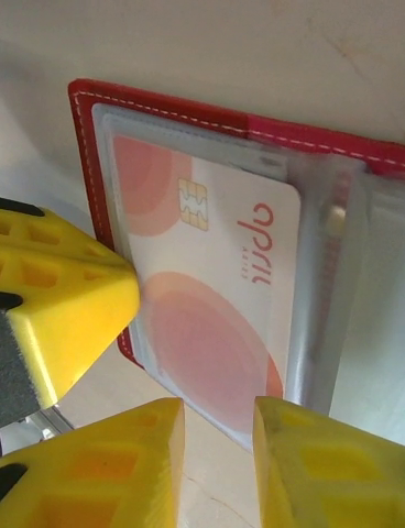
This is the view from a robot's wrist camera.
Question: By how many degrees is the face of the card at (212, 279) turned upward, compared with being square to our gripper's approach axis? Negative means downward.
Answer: -8

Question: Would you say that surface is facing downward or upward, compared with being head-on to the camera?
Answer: Downward

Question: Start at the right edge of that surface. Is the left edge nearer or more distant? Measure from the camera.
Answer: More distant

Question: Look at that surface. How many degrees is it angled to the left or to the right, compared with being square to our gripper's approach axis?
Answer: To the left by 41 degrees

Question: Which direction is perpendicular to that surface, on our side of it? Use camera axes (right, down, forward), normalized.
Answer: x=-0.67, y=0.43, z=-0.60

